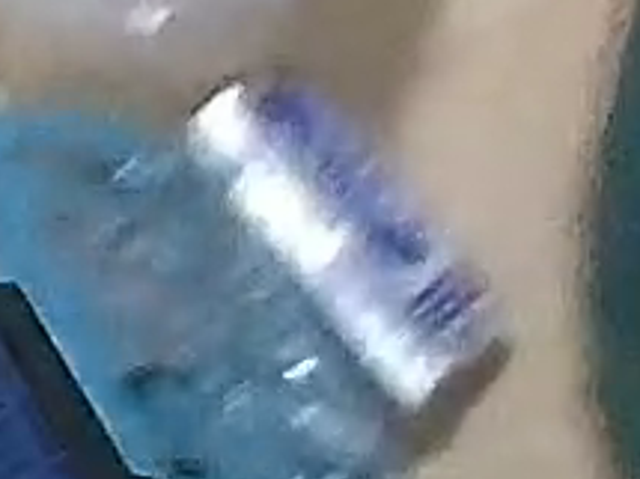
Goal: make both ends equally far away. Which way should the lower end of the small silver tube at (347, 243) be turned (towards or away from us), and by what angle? 0 degrees
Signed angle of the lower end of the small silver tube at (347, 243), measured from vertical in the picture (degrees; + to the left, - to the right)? -38
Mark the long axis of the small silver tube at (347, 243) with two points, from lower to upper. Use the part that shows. (467, 401) and (223, 86)
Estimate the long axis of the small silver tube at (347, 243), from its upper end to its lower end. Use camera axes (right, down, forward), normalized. x=0.63, y=0.78, z=-0.01
